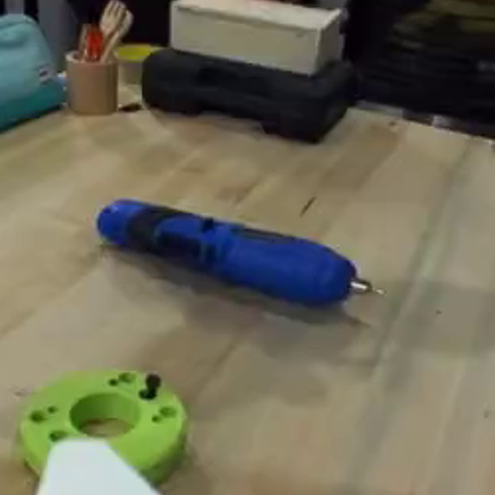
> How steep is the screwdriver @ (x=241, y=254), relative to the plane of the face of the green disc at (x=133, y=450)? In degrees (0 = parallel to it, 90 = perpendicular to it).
0°
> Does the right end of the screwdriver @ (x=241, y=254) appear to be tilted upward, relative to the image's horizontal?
no
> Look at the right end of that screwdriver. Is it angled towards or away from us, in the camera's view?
towards
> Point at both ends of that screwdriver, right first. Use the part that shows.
(x=381, y=294) and (x=98, y=214)
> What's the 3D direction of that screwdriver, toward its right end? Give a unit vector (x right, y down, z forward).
x=0.91, y=0.25, z=-0.34
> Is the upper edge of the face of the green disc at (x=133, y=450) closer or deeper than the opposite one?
deeper
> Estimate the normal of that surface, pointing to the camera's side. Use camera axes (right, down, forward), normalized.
x=0.08, y=-0.89, z=-0.45
